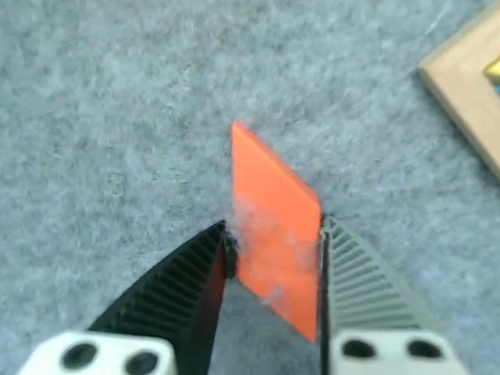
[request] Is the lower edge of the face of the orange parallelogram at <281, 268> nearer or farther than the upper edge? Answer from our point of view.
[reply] farther
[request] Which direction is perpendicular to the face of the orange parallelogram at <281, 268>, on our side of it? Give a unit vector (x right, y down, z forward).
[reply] (-0.11, 0.41, -0.91)
